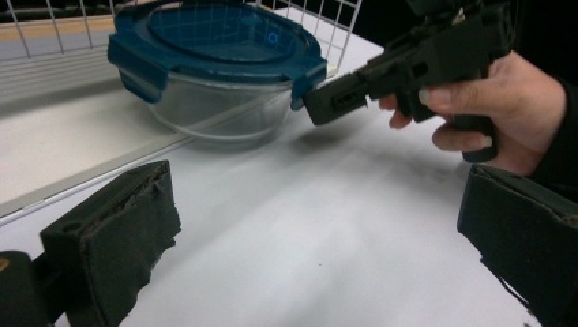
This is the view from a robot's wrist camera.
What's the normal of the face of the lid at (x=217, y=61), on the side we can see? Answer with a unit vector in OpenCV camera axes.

[0.20, -0.72, -0.66]

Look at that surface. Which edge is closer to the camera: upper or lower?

Lower.

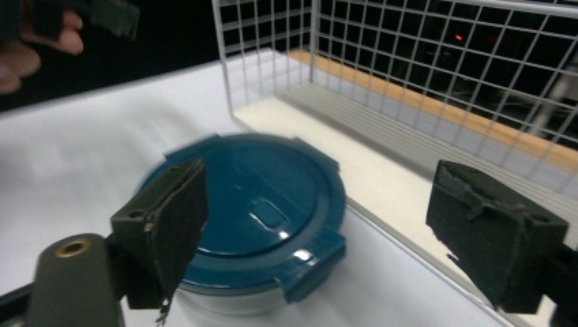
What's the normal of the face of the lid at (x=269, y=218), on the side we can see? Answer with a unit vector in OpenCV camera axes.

[0.00, -0.78, -0.63]

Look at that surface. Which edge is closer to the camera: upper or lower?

Lower.

